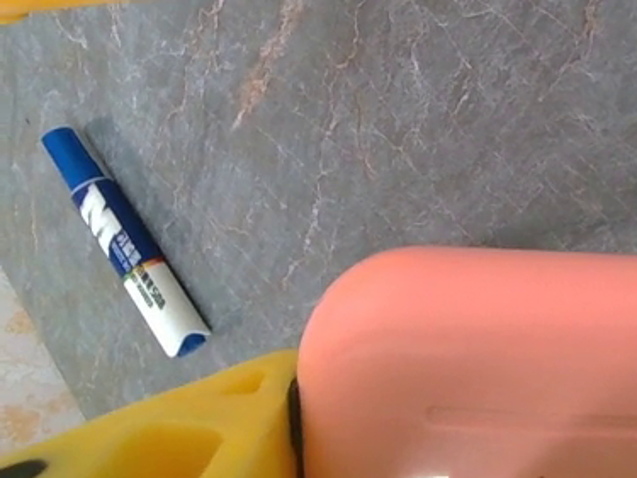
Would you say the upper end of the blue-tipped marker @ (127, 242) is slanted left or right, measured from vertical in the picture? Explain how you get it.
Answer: Ends: upper (55, 129); lower (194, 349)
Result: Left
